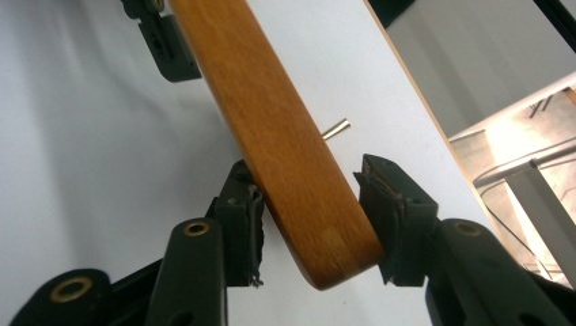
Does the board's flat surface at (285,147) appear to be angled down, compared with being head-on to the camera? No
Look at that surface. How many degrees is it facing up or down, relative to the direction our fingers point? 31 degrees up
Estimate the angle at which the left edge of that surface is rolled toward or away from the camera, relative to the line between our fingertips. 3 degrees toward
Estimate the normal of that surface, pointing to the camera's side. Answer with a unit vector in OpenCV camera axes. x=0.06, y=-0.22, z=-0.97
